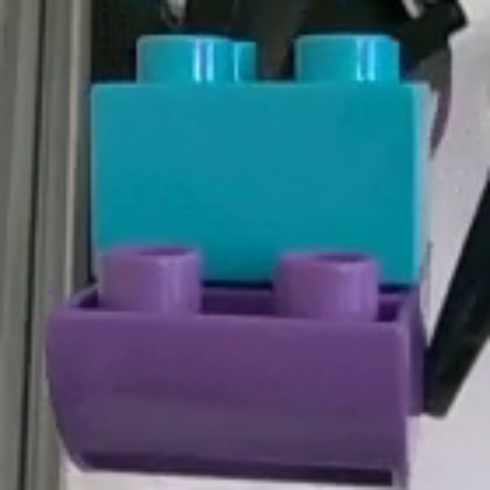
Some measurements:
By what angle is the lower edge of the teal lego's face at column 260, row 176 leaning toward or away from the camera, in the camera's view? Away from the camera by 6 degrees
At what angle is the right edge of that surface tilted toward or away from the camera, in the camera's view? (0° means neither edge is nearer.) Toward the camera by 7 degrees
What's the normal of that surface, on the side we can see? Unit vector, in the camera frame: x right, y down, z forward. [-0.14, 0.15, -0.98]
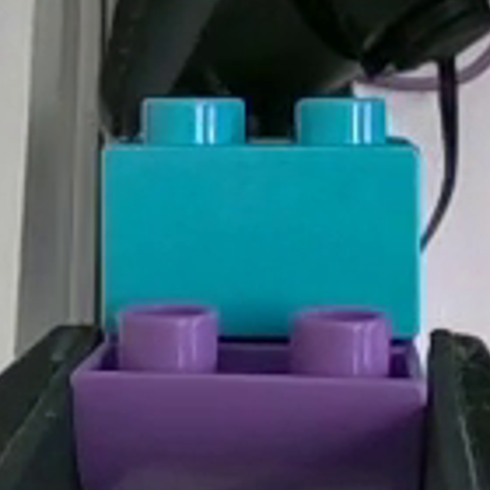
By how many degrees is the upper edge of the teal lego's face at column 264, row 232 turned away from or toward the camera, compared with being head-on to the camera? Toward the camera by 3 degrees
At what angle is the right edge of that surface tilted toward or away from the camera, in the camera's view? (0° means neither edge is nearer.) Toward the camera by 3 degrees
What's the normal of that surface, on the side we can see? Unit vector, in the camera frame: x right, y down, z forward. [-0.07, 0.06, -1.00]
